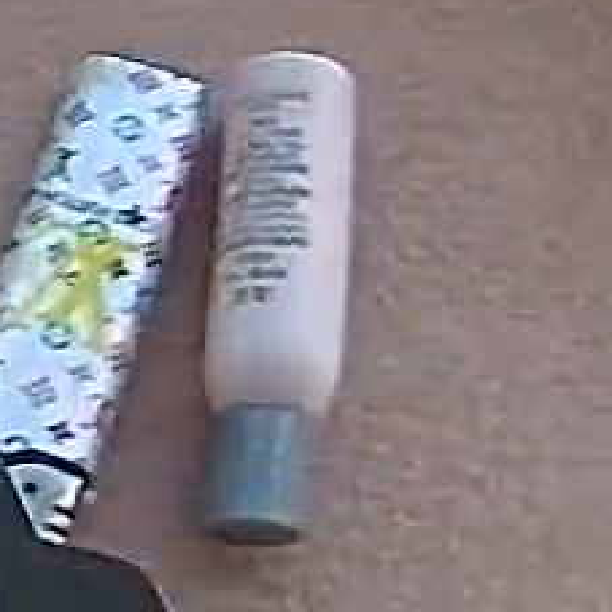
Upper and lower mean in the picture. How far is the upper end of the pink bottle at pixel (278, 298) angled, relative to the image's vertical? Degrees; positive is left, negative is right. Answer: -5
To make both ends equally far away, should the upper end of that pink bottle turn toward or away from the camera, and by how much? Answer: Turn it 18 deg toward the camera.
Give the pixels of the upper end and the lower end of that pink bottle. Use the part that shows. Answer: (294, 51) and (252, 545)
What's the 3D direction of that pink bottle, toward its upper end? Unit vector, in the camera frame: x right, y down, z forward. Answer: x=0.06, y=-0.95, z=0.30
